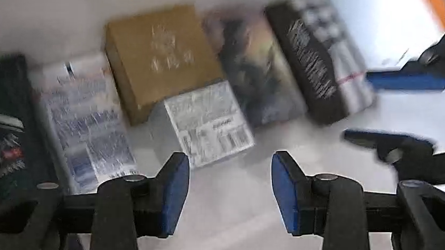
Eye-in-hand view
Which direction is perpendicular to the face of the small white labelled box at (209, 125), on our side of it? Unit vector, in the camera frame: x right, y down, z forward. x=0.29, y=-0.28, z=-0.91
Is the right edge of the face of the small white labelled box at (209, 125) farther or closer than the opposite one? farther
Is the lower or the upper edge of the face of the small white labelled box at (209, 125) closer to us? the lower edge
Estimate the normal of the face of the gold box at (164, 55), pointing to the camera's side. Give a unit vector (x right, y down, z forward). x=0.26, y=-0.31, z=-0.91
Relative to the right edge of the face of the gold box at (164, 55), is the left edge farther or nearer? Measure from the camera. nearer
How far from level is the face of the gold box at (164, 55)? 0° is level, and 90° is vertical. 2°
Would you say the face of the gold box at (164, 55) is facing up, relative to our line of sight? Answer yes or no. yes
